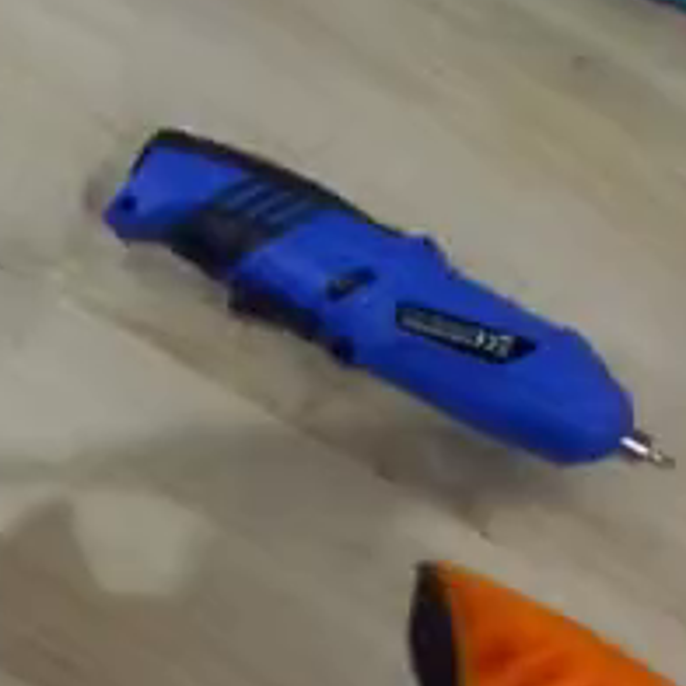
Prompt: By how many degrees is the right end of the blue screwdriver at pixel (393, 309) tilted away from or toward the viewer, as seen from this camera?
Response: Away by 6°

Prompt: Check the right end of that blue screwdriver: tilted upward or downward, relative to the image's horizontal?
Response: Down

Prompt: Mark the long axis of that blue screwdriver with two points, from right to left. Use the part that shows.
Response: (664, 472) and (137, 155)

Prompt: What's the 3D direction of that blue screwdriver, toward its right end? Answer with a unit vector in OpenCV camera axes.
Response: (0.85, 0.53, 0.09)

